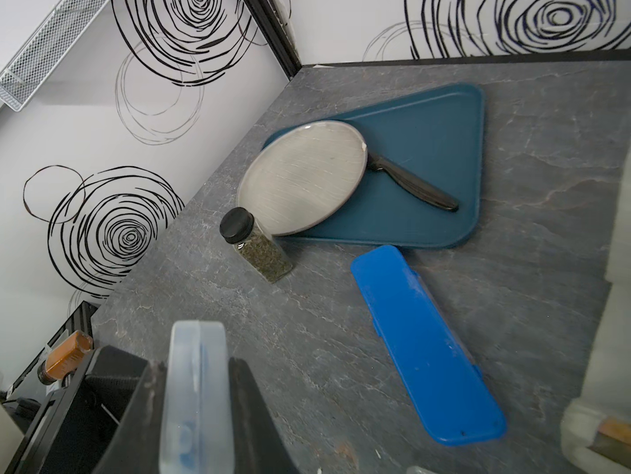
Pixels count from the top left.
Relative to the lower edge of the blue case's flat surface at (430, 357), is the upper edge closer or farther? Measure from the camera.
farther

